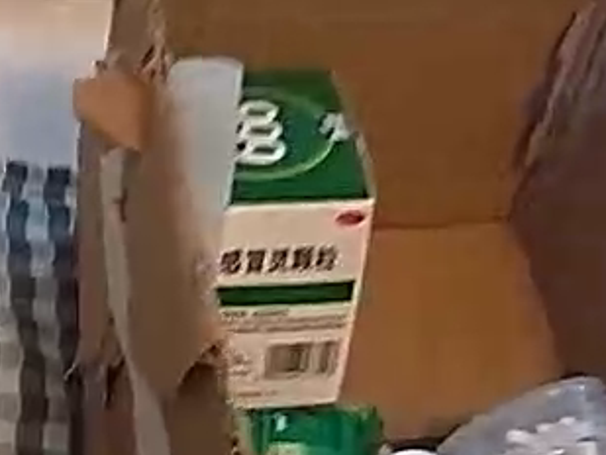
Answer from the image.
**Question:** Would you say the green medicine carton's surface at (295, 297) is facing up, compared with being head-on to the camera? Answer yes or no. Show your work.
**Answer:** Normal (right, down, forward): [0.21, 0.52, -0.83]
Result: No

